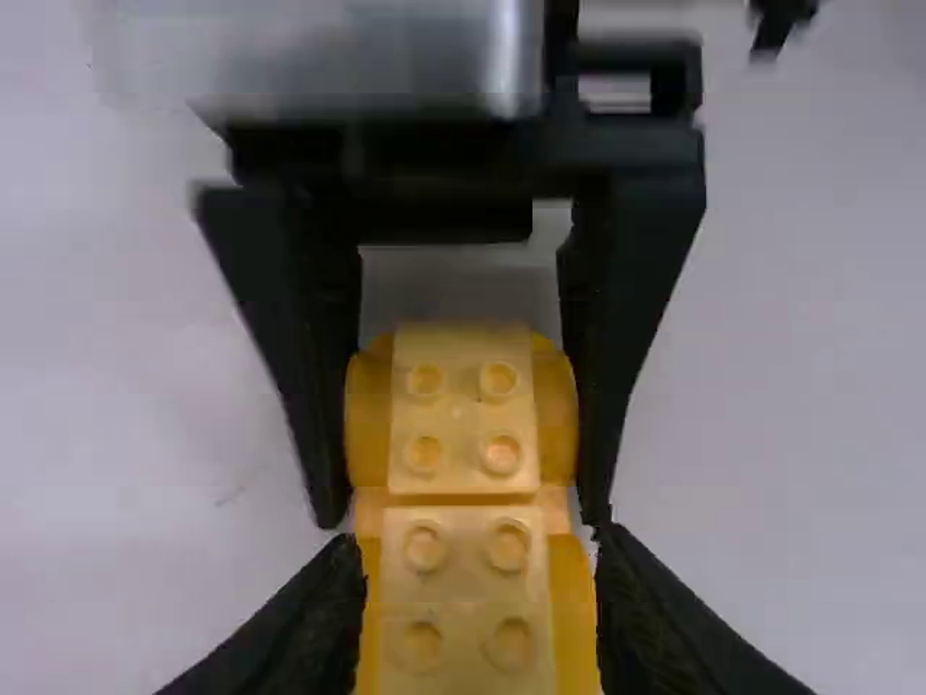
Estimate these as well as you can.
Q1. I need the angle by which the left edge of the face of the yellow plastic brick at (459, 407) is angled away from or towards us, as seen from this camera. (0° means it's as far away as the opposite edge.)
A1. 2 degrees away.

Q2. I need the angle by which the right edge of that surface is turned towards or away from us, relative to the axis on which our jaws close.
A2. 0 degrees.

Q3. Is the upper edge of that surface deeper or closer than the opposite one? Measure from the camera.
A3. Deeper.

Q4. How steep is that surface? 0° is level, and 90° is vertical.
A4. 3 degrees.

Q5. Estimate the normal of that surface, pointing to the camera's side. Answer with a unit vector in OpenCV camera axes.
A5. (-0.02, -0.42, -0.91)

